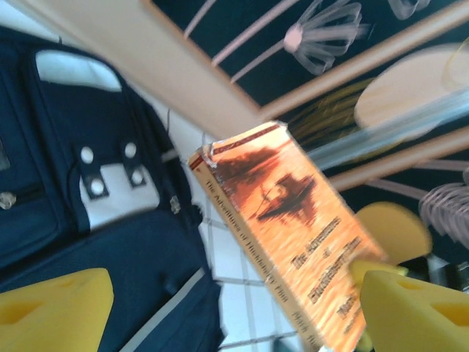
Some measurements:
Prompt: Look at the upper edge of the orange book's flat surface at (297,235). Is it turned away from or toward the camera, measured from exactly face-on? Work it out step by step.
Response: Normal (right, down, forward): [0.51, -0.45, -0.73]
Result: away

